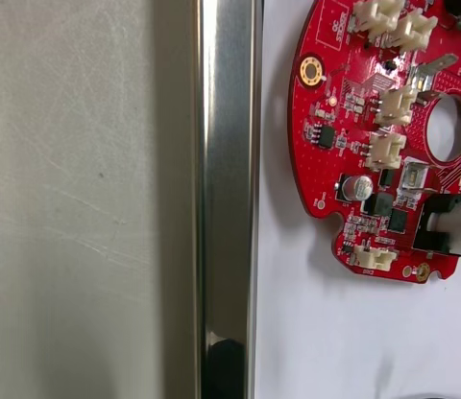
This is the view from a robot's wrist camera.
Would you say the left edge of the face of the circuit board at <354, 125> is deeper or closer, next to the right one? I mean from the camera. closer
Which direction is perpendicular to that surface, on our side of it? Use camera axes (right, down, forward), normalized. [0.32, -0.01, -0.95]
